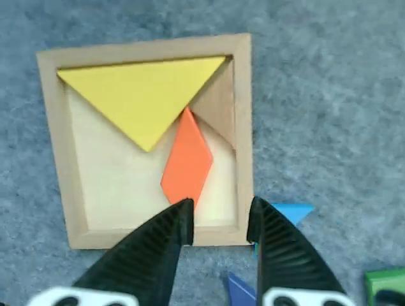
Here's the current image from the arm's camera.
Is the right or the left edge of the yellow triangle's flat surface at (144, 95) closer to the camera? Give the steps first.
Normal (right, down, forward): (-0.14, 0.20, -0.97)
Result: the right edge
